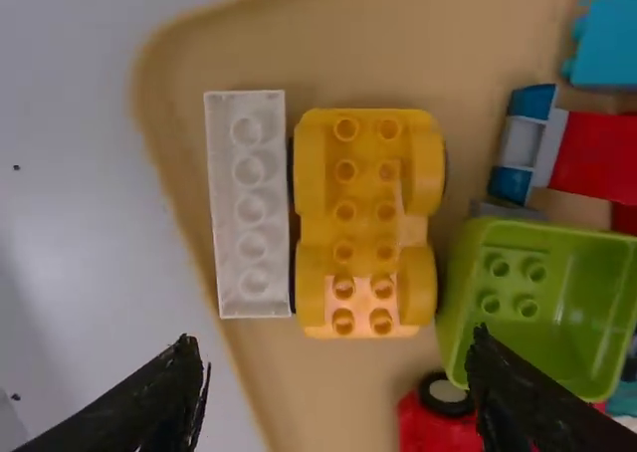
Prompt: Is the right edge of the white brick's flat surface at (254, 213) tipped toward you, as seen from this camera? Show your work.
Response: Normal (right, down, forward): (-0.08, 0.21, -0.98)
Result: Yes.

